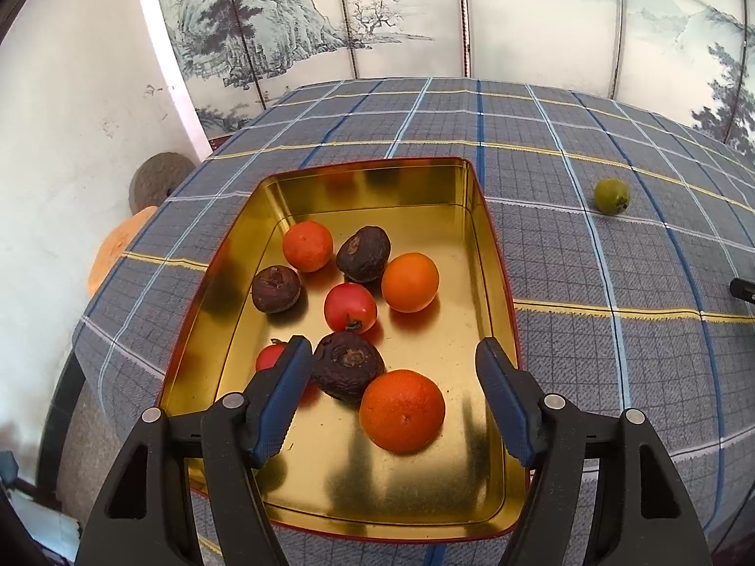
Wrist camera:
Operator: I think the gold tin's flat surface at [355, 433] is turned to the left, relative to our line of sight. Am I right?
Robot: Yep.
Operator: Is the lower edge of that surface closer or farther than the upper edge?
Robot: Closer.
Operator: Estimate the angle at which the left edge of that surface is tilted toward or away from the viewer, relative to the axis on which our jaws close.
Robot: 7° away.
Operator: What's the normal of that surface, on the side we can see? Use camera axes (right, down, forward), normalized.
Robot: (-0.15, -0.59, -0.79)
